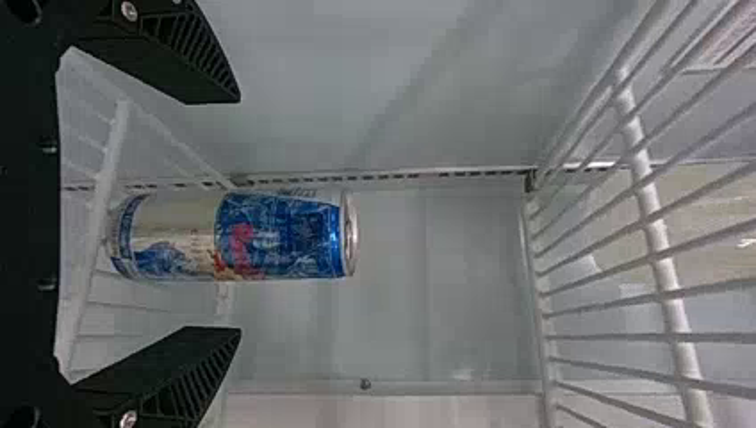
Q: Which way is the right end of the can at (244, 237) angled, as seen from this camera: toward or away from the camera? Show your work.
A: Ends: right (357, 234); left (108, 239)
Axis, left to right (right, down, forward): x=1.00, y=-0.02, z=-0.07
Result: toward the camera
